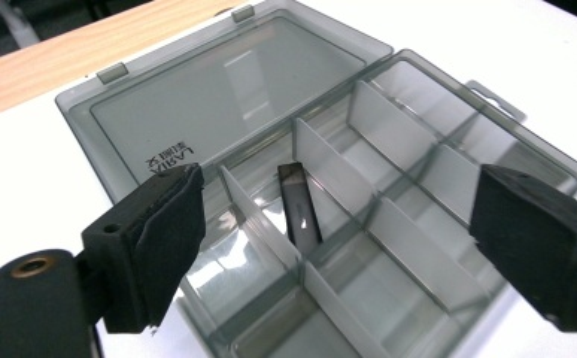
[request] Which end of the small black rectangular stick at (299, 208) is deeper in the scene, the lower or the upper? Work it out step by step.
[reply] Ends: upper (289, 163); lower (310, 253)
Axis, lower to upper (right, down, forward): x=-0.19, y=-0.86, z=0.48
Result: upper
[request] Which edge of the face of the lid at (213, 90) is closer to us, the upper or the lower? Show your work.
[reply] Normal (right, down, forward): x=-0.01, y=-0.51, z=-0.86
Result: lower
